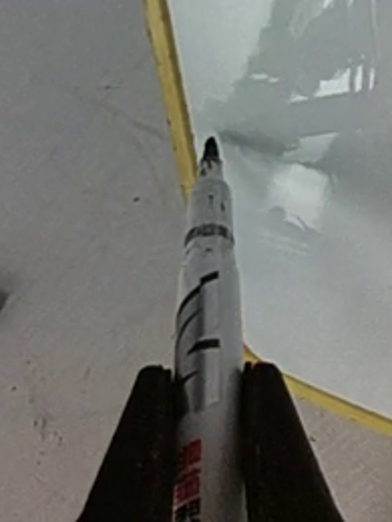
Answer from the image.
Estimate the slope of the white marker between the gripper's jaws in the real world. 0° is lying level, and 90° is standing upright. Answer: 27°
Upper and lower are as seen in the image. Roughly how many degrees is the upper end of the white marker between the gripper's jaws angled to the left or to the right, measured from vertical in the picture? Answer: Right by 1°
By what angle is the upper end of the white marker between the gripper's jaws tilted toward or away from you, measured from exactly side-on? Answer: Away by 45°
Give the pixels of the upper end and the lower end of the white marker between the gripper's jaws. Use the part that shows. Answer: (210, 139) and (207, 521)
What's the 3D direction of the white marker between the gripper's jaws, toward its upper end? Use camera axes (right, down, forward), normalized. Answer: x=0.02, y=-0.68, z=0.73
